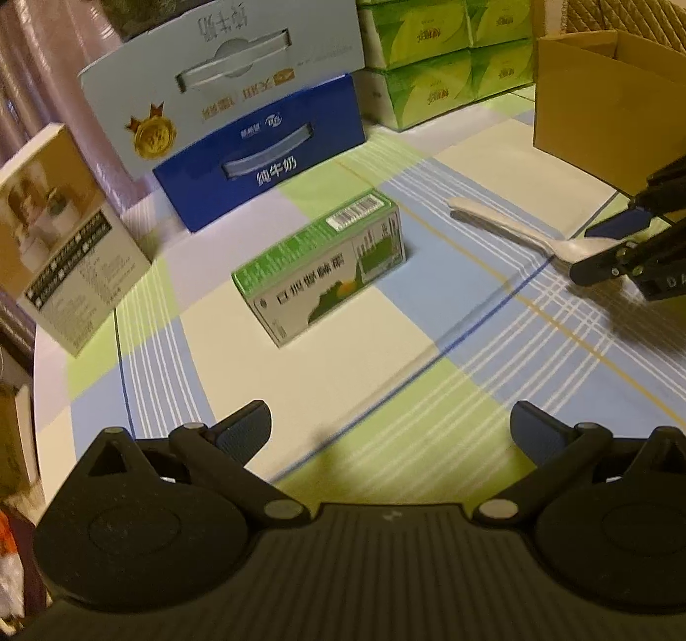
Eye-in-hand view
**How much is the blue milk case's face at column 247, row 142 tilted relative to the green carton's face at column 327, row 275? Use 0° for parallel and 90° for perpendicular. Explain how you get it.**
Normal (right, down, forward): x=0.51, y=0.59, z=-0.63
Other normal: x=0.54, y=0.59, z=-0.60
Result: 3 degrees

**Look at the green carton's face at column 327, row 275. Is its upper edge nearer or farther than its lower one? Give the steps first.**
Normal (right, down, forward): x=0.54, y=0.59, z=-0.60
Result: Nearer

